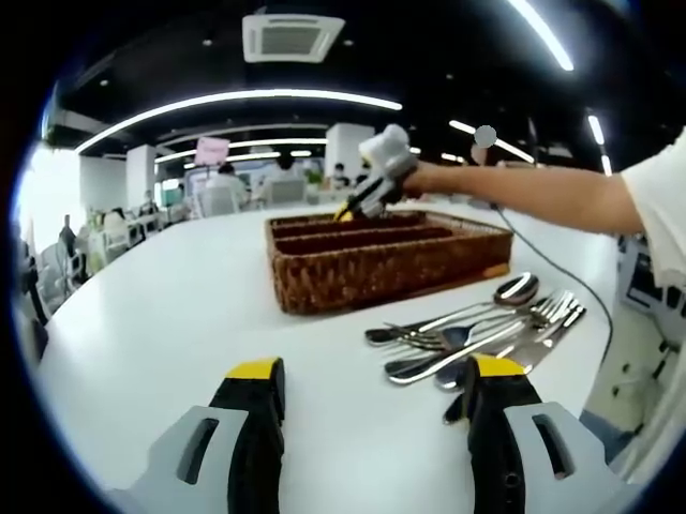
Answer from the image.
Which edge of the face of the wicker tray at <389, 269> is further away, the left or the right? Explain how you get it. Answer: Normal (right, down, forward): x=0.35, y=0.24, z=-0.90
Result: the right edge
